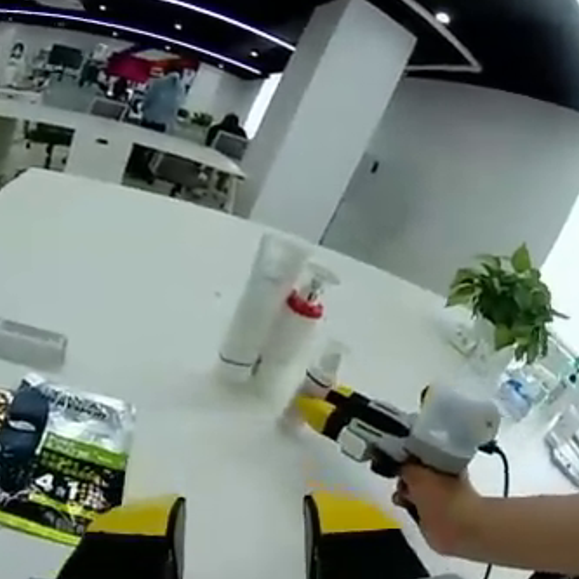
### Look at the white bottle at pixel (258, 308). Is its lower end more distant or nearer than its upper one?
More distant

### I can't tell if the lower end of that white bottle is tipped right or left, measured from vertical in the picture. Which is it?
Left

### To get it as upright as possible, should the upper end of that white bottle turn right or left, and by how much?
Turn it right by 3 deg

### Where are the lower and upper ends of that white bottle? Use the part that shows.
(227, 379) and (287, 237)

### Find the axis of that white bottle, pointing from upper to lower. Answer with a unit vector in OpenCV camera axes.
(-0.39, 0.88, 0.27)

